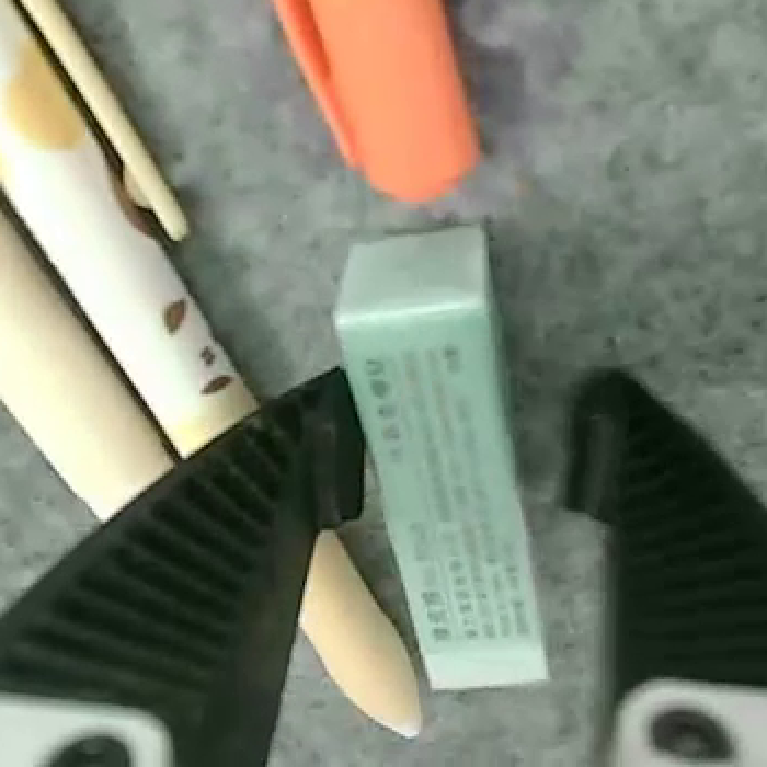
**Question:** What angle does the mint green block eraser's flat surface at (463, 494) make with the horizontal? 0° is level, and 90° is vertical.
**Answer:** 2°

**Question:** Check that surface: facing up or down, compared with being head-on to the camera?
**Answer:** down

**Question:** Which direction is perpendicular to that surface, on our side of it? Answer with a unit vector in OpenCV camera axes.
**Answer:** [-0.09, 0.63, -0.77]

